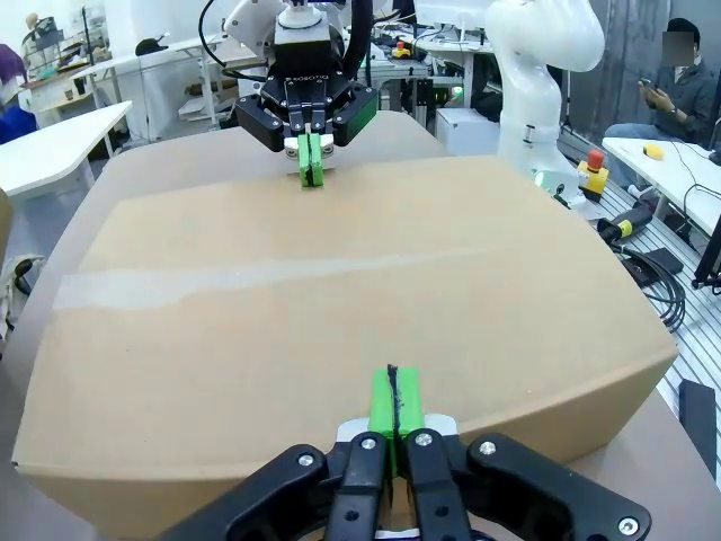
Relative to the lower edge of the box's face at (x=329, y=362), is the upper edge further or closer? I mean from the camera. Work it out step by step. Normal (right, down, forward): x=-0.01, y=-0.75, z=-0.66
Result: Further
